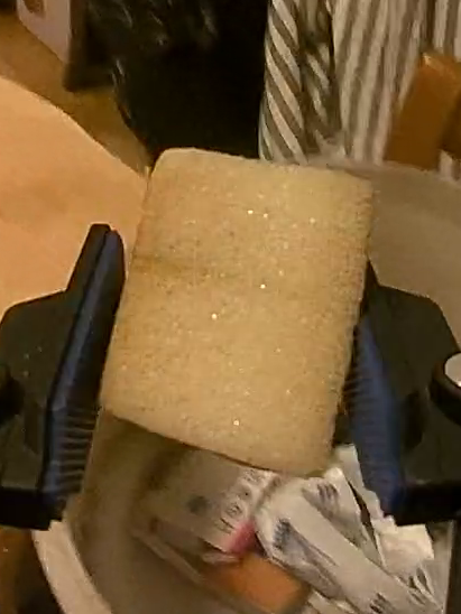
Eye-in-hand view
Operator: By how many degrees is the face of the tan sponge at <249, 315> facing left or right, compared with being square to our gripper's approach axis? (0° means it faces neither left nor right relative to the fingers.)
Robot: 19 deg left
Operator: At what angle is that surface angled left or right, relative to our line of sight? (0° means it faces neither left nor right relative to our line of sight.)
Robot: 13 deg left
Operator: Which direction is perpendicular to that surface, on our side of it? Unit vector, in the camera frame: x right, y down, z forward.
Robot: (-0.25, -0.01, -0.97)
